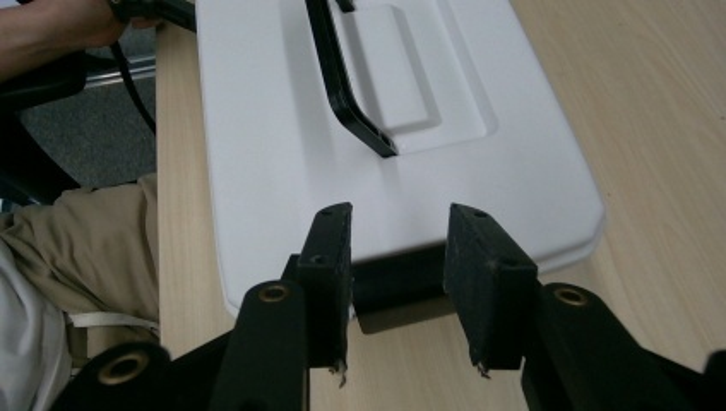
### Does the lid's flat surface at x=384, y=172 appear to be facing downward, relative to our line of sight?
Nope.

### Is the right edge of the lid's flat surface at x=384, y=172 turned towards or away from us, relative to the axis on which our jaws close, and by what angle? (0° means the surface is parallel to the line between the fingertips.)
3 degrees towards us.

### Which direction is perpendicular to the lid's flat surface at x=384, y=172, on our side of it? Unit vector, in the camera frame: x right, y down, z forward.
[-0.04, -0.35, -0.94]

